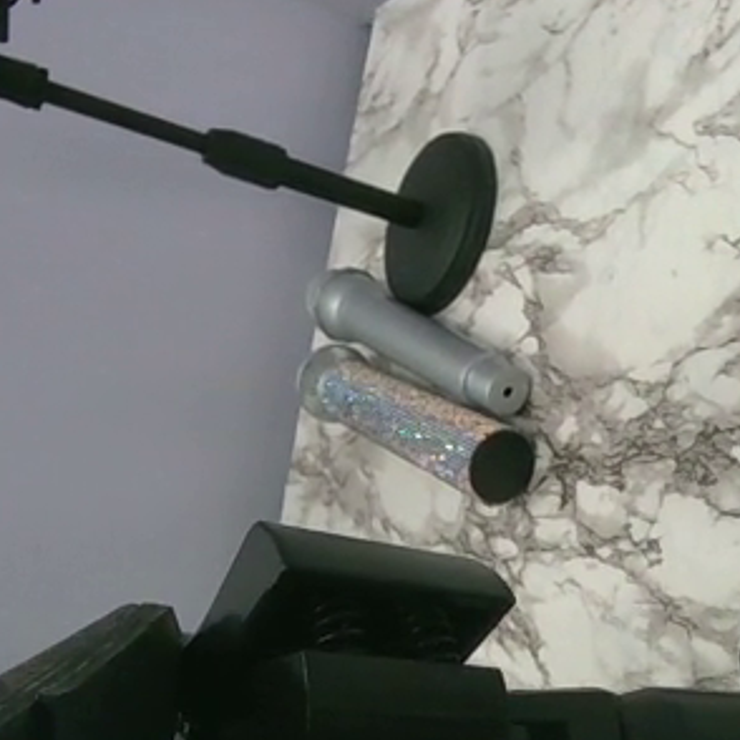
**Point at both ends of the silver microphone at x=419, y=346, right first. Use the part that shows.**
x=524, y=408 and x=312, y=283

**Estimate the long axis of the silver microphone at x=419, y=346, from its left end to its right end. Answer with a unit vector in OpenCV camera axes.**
(0.42, 0.29, -0.86)

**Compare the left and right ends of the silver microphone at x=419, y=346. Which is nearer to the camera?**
Right

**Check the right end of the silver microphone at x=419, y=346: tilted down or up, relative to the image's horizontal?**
Down

